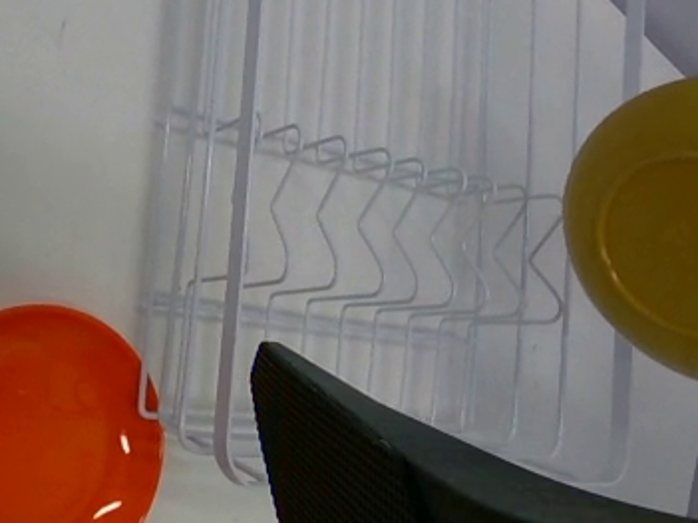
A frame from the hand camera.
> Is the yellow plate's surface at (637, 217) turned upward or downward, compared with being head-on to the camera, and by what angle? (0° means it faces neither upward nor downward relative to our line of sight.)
12 deg down.
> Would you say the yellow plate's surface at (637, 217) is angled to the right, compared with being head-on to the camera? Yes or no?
No.
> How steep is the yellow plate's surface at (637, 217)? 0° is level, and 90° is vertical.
81 deg.
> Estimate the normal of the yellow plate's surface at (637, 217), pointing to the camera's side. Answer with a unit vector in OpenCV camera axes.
[-0.54, 0.24, -0.80]
